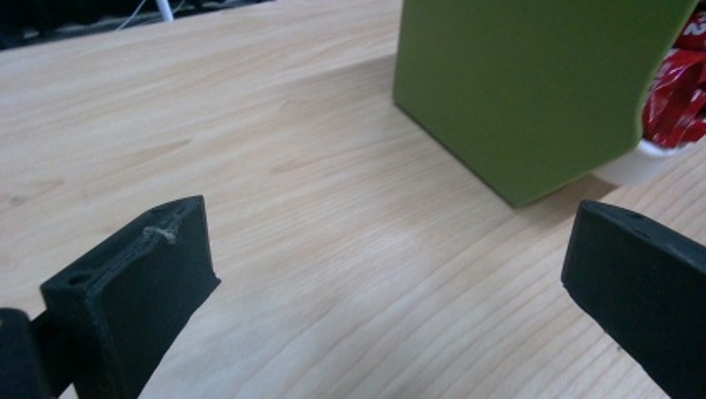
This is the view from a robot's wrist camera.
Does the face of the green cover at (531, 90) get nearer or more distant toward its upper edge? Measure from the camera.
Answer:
nearer
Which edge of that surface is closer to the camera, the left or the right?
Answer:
the right edge
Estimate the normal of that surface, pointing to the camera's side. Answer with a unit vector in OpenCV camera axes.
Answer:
x=-0.87, y=0.34, z=-0.36
